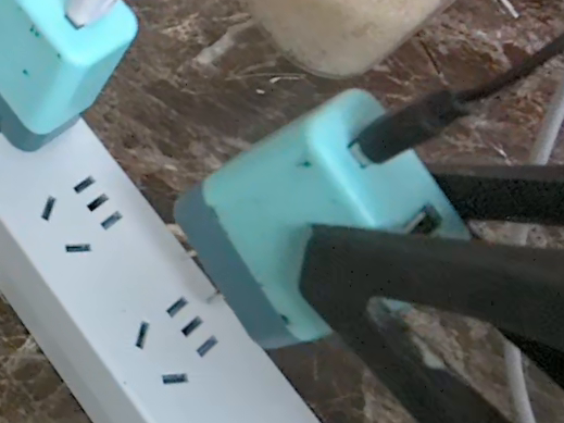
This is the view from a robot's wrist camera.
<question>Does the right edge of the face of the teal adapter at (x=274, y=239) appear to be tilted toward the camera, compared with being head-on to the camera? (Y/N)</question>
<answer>Y</answer>
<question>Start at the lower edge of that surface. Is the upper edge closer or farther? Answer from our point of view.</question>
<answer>Closer</answer>
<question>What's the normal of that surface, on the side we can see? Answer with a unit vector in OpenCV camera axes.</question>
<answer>[-0.41, 0.43, -0.80]</answer>
